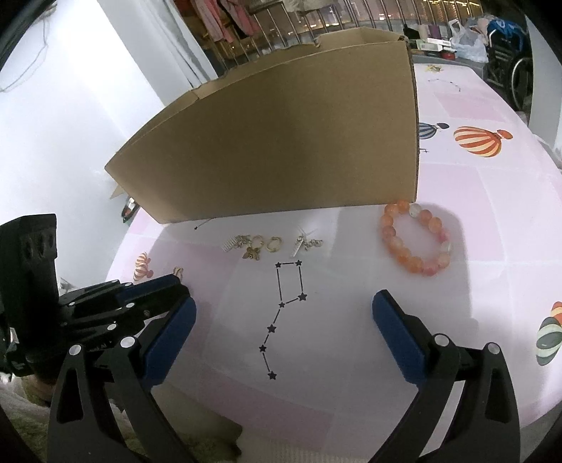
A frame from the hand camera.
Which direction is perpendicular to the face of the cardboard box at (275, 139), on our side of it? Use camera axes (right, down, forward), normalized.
x=-0.21, y=0.84, z=-0.51

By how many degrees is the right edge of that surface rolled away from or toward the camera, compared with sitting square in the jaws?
12 degrees toward the camera.

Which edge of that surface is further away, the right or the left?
The left edge.

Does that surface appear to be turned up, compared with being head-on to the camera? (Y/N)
N

